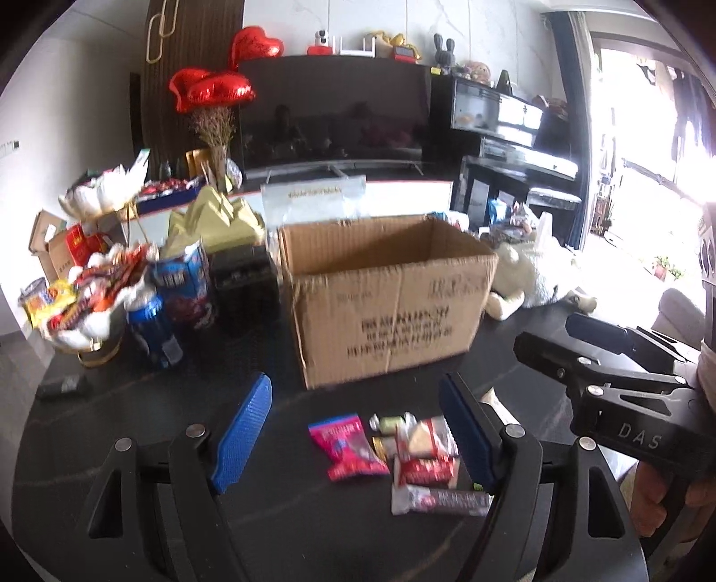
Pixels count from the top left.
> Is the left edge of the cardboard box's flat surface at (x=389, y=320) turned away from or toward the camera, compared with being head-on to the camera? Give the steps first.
Normal (right, down, forward): x=0.28, y=0.56, z=-0.78
Result: toward
